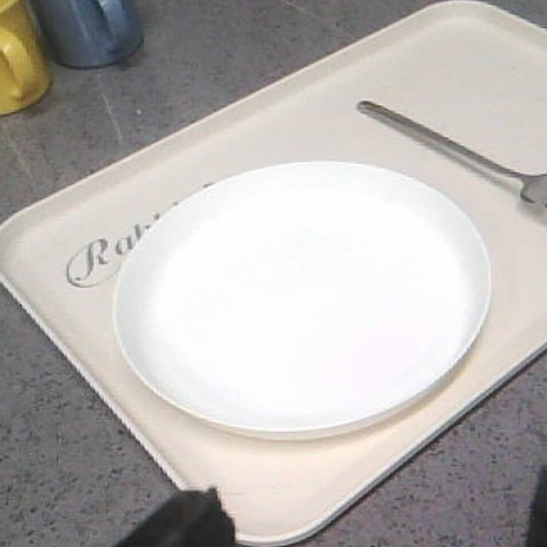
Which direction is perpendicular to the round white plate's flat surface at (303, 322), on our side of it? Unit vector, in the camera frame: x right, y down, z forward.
[-0.16, -0.71, -0.69]

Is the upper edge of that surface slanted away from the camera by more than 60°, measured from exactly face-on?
No.

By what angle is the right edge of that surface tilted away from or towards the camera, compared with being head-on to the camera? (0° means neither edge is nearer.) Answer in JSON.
{"direction": "towards", "degrees": 10}

